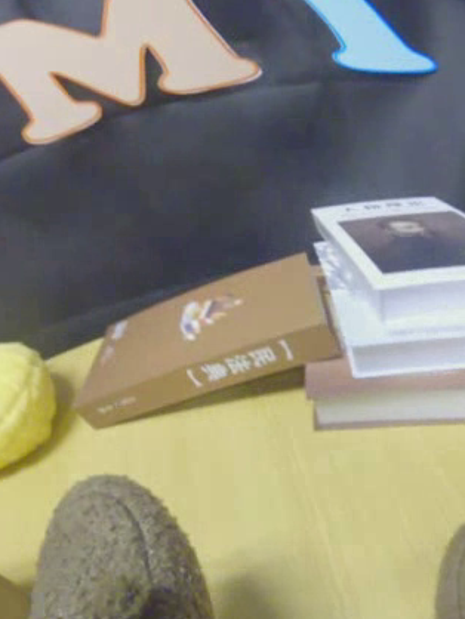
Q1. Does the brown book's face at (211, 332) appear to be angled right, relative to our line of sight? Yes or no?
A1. No.

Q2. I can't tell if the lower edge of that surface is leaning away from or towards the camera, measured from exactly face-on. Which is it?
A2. Towards.

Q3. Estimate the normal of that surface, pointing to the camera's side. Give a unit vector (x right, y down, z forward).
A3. [-0.44, -0.78, -0.45]

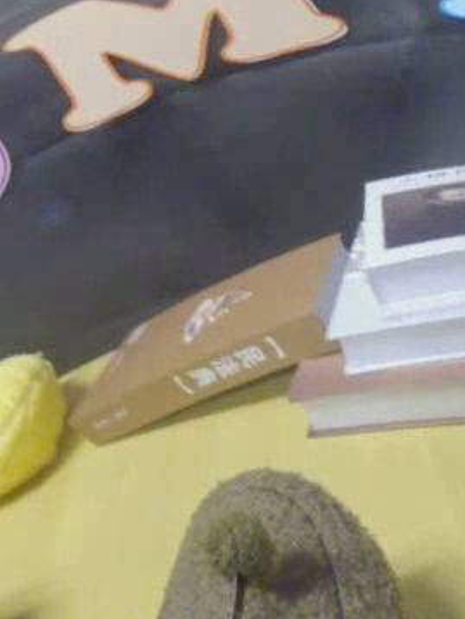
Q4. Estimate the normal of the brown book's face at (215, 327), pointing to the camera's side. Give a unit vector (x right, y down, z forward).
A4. [-0.57, -0.75, -0.34]

